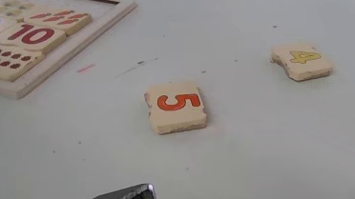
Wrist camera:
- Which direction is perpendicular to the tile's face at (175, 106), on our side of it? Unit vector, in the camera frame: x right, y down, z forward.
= (-0.10, -0.79, -0.60)
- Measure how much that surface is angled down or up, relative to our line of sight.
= 52° up
